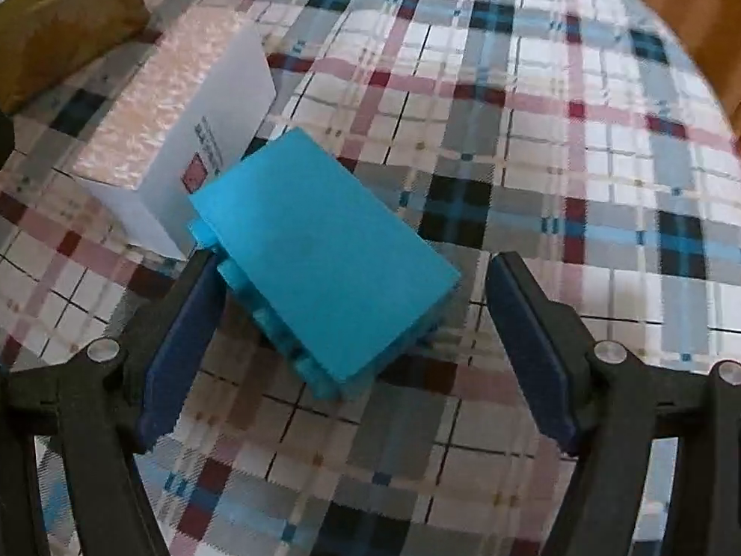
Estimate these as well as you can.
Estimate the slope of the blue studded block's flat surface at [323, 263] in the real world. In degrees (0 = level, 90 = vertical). 4°.
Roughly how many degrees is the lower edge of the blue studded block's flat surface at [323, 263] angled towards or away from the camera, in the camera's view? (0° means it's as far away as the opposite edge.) Towards the camera by 24°.
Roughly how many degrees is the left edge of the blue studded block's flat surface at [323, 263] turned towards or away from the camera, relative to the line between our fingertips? Away from the camera by 1°.
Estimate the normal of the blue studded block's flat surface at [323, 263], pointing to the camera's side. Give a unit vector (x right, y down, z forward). (0.02, -0.38, -0.92)
